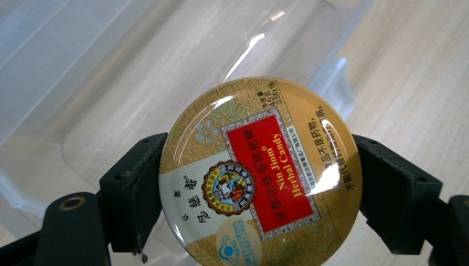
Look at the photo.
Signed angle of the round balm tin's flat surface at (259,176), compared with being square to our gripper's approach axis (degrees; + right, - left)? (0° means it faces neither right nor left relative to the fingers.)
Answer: 0
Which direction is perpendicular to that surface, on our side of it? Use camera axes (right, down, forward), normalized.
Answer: x=0.00, y=-0.09, z=-1.00
